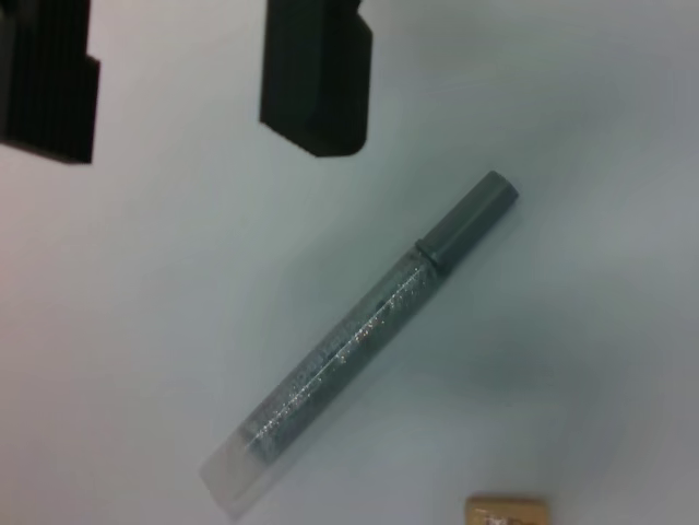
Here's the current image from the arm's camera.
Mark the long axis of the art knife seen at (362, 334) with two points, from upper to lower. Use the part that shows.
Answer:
(509, 183) and (209, 491)
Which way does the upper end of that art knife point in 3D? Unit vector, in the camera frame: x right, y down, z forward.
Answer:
(0.69, -0.72, -0.07)
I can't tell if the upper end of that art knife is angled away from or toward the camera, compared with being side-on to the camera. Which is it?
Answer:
toward the camera
